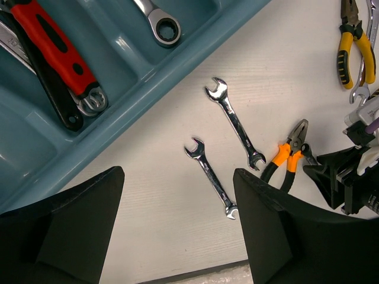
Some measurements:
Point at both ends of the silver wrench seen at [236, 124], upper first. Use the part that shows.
[211, 78] and [260, 169]
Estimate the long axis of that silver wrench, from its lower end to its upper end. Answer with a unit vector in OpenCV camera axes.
[-0.51, -0.82, -0.26]
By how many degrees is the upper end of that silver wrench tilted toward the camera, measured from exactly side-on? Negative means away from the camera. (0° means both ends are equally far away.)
18
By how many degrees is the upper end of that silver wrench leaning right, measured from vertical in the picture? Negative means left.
-29
